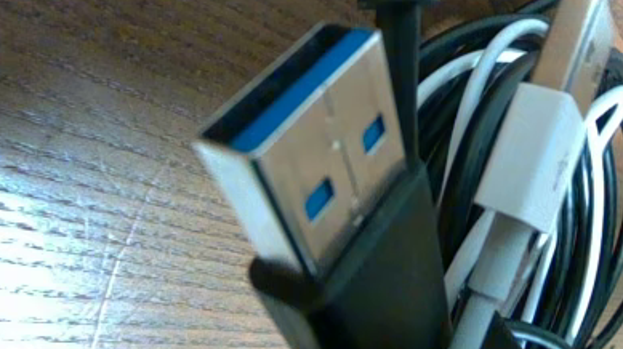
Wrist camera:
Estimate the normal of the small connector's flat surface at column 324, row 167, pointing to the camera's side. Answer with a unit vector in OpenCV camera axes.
x=0.68, y=0.23, z=-0.70
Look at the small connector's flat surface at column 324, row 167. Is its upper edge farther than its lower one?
No.
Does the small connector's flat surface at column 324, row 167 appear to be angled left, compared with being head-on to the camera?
No.
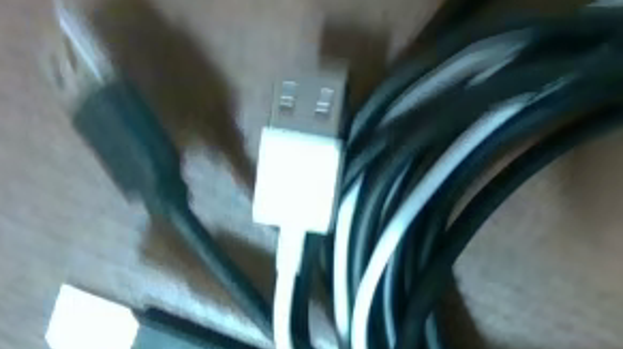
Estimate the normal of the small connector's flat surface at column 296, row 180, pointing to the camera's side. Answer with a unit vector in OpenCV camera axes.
x=-0.22, y=0.05, z=-0.97
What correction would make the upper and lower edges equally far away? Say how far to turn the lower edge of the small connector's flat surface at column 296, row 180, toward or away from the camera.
Turn it toward the camera by 4°.
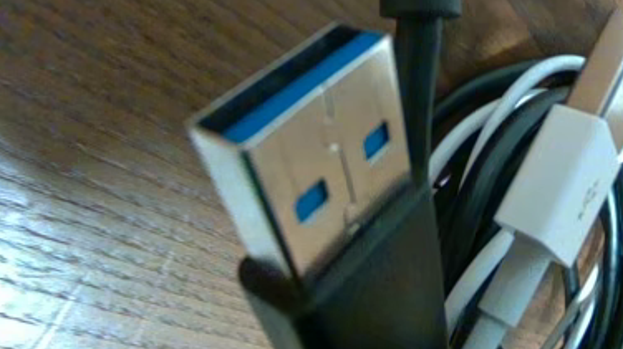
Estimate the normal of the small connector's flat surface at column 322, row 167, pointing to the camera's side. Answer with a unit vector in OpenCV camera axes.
x=0.60, y=0.28, z=-0.74
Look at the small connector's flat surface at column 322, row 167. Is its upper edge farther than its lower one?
No.
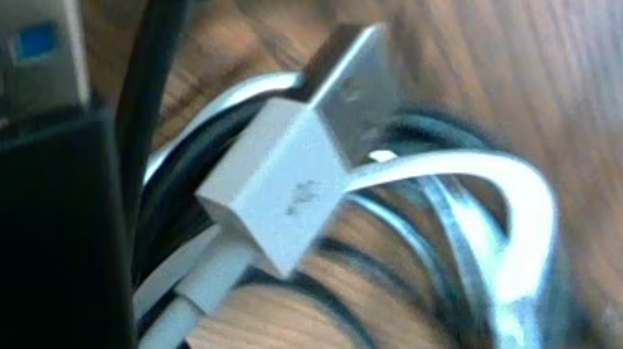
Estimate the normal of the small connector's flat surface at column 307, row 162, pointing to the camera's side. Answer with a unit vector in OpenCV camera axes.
x=0.78, y=0.15, z=-0.61
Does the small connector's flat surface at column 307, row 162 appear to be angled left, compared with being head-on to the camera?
No.
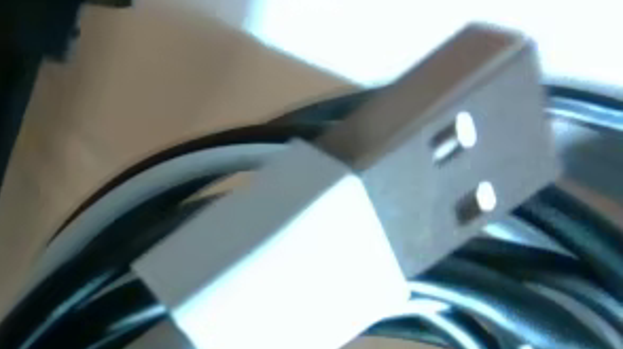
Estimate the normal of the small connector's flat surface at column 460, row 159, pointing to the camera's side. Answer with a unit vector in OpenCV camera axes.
x=0.65, y=0.19, z=-0.74
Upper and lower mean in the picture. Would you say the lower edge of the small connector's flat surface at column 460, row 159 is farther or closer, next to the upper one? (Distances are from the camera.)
Farther.
